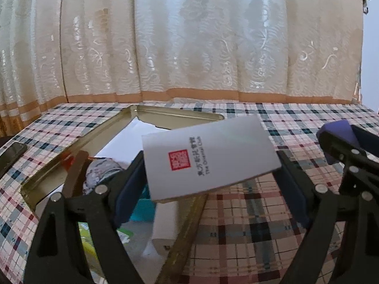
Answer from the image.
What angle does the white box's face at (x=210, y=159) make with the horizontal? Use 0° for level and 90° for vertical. 34 degrees
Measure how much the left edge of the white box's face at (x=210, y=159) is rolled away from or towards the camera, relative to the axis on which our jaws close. 4 degrees towards the camera
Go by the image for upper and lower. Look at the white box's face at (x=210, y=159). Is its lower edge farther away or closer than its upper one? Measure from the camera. closer
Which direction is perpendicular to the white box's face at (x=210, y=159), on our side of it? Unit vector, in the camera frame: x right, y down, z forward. (-0.03, -0.37, -0.93)
